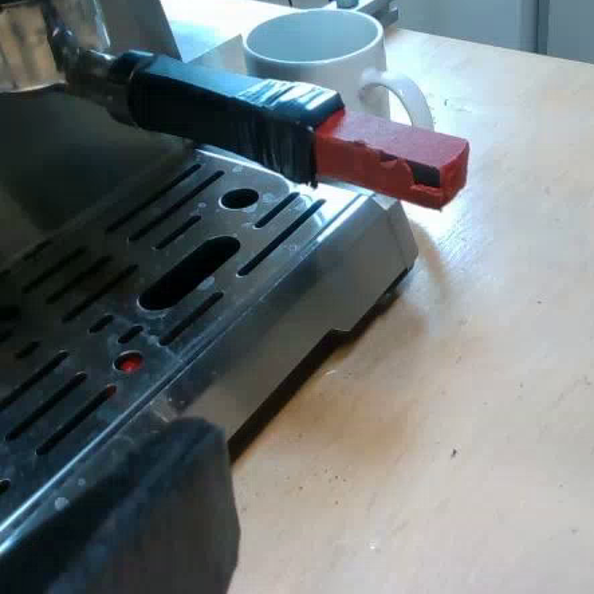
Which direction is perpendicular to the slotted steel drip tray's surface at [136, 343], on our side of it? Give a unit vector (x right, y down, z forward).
(-0.15, -0.77, -0.63)
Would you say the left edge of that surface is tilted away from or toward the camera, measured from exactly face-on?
away
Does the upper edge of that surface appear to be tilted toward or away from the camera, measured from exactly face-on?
away
